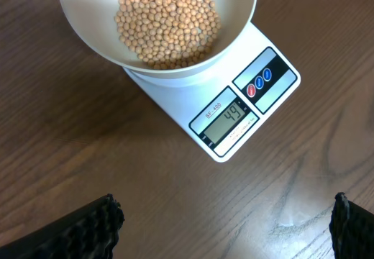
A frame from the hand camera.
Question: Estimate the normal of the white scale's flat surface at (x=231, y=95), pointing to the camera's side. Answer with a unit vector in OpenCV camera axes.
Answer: (0.01, -0.04, -1.00)

